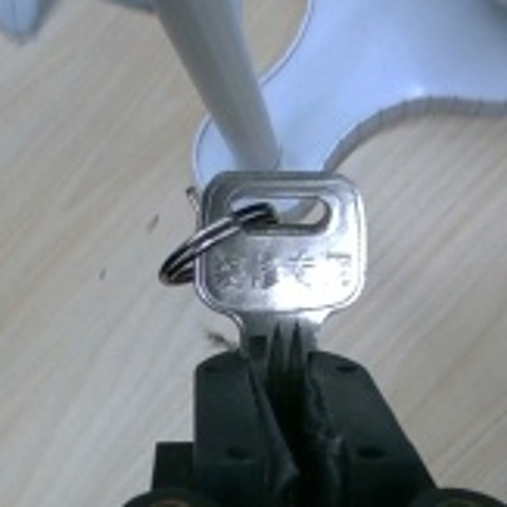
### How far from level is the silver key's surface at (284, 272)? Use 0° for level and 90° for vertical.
16 degrees

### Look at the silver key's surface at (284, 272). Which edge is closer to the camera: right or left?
the left edge

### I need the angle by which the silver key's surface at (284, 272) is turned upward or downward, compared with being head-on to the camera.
3 degrees upward

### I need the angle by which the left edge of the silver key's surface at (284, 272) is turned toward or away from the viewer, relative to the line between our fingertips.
3 degrees toward the viewer

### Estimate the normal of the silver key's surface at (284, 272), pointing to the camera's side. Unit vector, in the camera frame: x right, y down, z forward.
[0.10, -0.08, -0.99]

